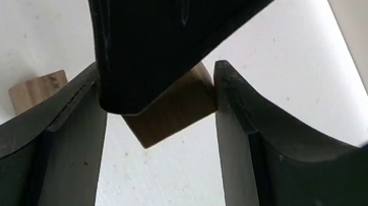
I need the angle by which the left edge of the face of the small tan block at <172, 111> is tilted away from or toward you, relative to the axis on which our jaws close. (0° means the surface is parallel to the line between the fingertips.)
0°
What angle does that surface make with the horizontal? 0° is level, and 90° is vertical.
46°
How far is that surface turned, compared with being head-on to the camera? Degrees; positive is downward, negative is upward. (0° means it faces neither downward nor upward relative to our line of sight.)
29
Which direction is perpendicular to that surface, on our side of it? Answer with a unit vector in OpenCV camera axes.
(0.02, 0.47, -0.88)
